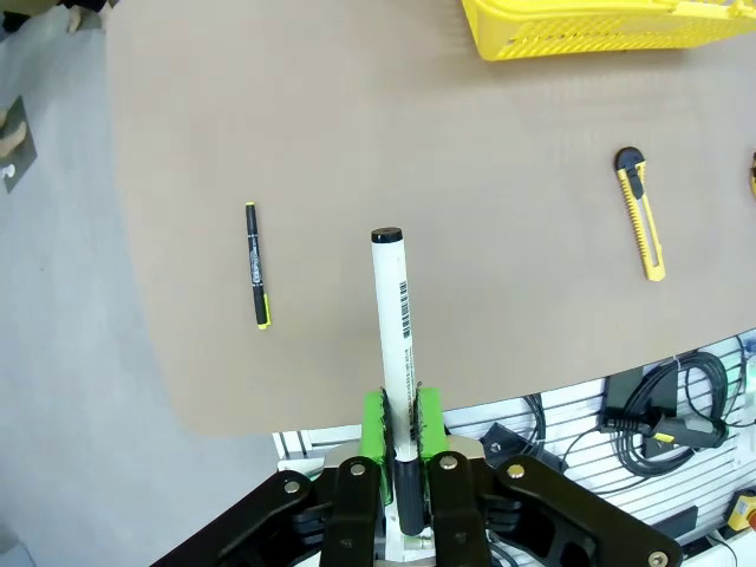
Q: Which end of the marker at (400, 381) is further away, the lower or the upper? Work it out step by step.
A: Ends: upper (385, 228); lower (414, 534)
Axis, lower to upper (right, down, forward): (-0.10, -0.96, -0.25)
Result: the lower end
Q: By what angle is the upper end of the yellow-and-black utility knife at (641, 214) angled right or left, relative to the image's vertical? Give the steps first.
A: Ends: upper (622, 148); lower (656, 281)
Result: left by 14°
